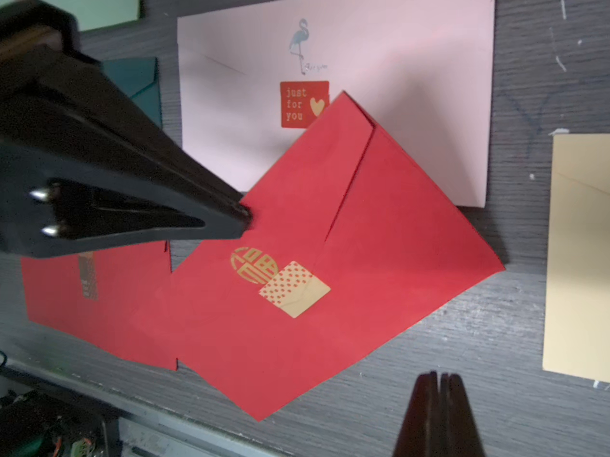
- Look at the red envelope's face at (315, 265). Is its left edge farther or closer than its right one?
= farther
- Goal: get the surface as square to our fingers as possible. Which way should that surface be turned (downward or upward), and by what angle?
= 0 degrees
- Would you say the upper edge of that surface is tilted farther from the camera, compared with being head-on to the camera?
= no
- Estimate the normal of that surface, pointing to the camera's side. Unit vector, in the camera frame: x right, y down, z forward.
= [-0.38, 0.50, -0.77]
